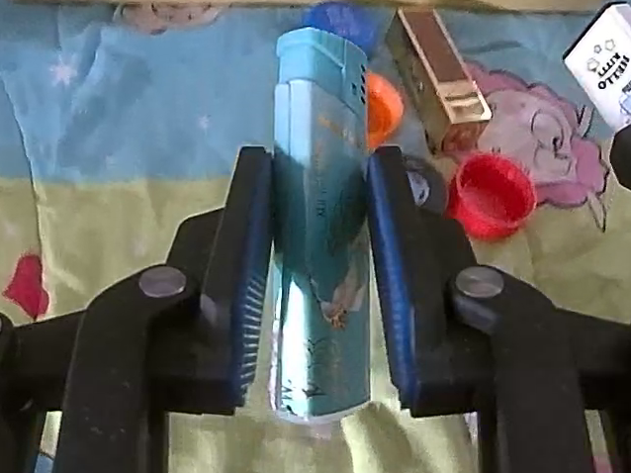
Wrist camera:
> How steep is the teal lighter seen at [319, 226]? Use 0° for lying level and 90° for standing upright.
18°
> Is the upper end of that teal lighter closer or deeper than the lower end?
deeper
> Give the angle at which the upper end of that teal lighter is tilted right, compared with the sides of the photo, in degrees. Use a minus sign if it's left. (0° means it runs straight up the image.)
-1
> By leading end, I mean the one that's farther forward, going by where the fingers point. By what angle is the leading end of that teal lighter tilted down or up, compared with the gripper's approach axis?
up by 44°
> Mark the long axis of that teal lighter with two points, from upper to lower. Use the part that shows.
[316, 27] and [323, 422]
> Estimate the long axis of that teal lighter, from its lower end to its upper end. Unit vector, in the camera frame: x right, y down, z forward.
(-0.01, -0.99, 0.17)
